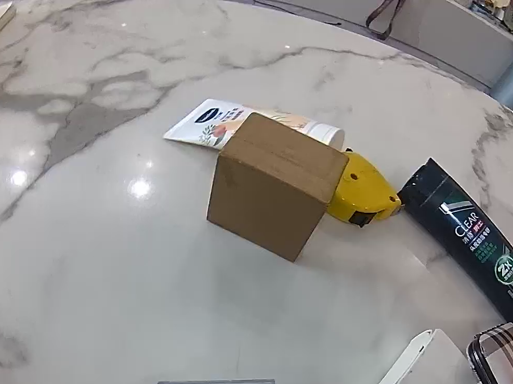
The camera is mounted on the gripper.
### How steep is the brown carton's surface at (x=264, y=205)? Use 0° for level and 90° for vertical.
89 deg

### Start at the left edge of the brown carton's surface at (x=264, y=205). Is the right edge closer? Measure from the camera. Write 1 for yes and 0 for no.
1

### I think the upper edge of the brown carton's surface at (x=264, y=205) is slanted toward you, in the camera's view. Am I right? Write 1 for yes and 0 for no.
1

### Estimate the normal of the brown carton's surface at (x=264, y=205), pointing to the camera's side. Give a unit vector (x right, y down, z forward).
x=-0.38, y=0.64, z=-0.66

